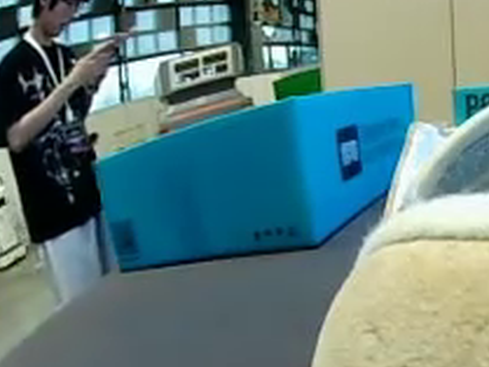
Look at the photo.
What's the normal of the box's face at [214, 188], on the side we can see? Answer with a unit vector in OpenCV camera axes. [-0.54, 0.26, -0.80]
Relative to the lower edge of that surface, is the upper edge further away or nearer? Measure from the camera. Nearer.
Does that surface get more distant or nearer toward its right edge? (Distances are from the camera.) Nearer.
